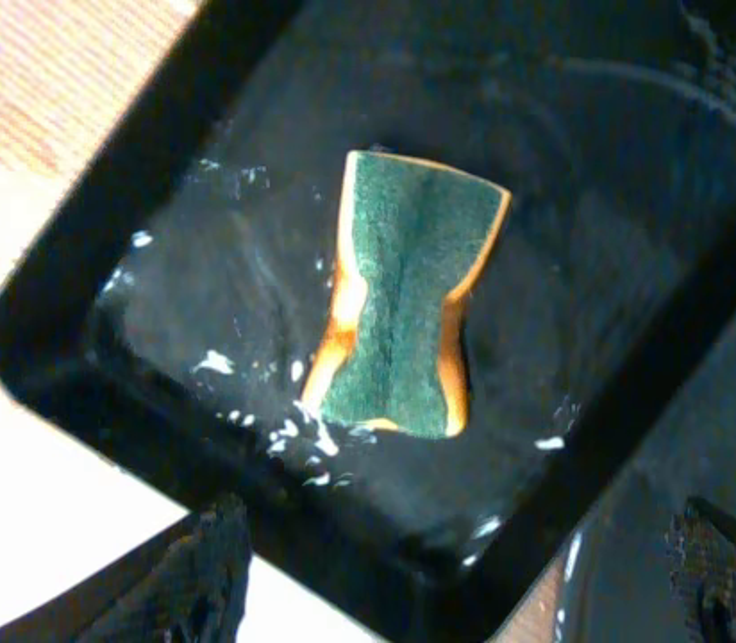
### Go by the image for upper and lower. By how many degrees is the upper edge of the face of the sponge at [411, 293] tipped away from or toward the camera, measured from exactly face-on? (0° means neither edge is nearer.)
5° toward.

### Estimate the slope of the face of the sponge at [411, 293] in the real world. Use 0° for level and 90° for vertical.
5°.

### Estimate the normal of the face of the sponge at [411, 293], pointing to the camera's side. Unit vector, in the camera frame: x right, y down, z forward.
x=-0.16, y=0.13, z=-0.98

